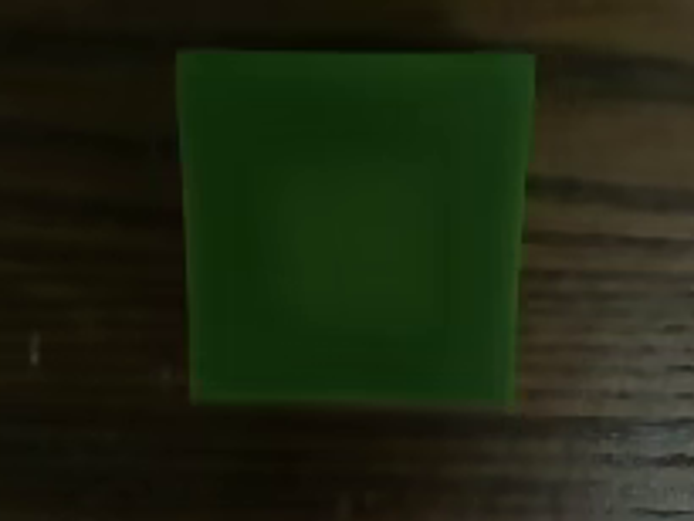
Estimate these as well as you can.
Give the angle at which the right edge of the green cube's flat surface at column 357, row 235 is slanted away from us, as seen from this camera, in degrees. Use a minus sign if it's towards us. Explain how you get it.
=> Normal (right, down, forward): (-0.03, 0.12, -0.99)
Result: -1
